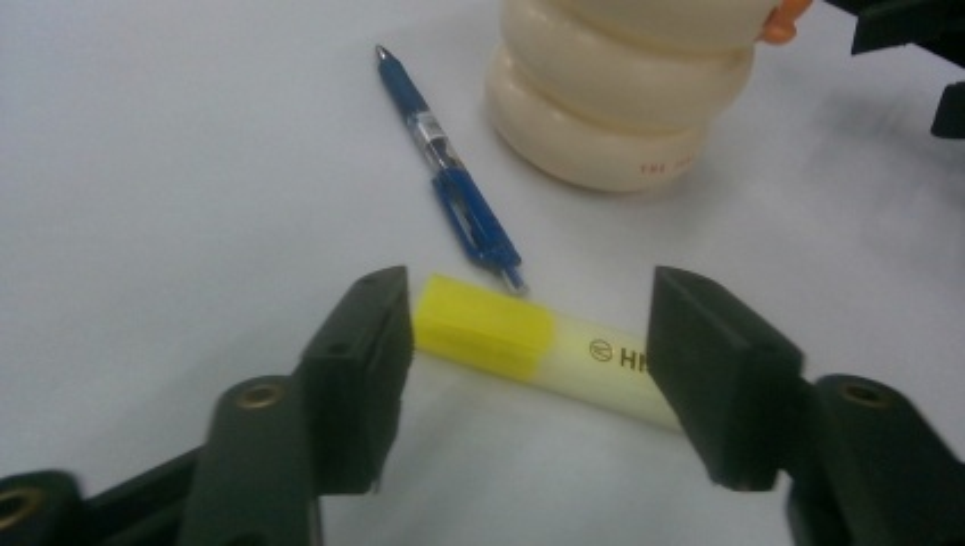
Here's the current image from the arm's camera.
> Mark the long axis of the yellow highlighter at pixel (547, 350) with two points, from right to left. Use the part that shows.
(688, 399) and (418, 305)
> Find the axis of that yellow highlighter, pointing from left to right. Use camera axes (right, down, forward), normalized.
[0.94, 0.33, 0.00]
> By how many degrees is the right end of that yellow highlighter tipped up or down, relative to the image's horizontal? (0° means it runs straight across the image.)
19° down
